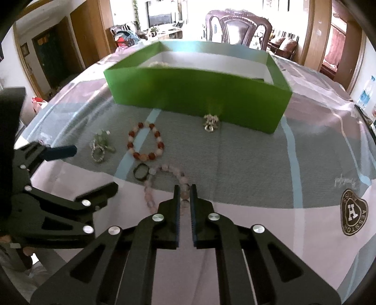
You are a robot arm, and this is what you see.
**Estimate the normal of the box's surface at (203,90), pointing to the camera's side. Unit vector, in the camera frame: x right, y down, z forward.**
(-0.32, 0.78, -0.53)

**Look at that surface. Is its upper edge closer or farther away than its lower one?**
closer

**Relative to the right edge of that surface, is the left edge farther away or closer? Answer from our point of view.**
farther away

